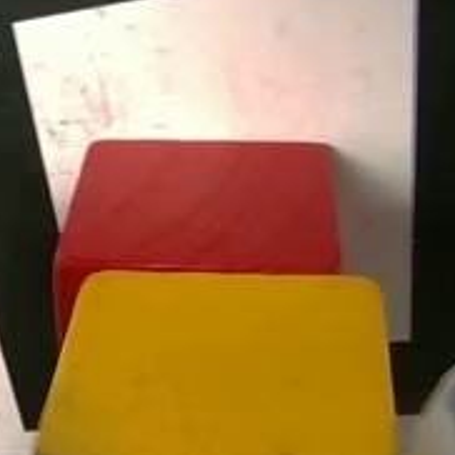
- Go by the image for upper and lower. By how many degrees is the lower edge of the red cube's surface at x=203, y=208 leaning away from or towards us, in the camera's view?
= Towards us by 60°
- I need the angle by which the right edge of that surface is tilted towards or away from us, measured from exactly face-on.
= Away from us by 4°
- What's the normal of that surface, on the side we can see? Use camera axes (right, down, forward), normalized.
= x=0.05, y=-0.86, z=-0.51
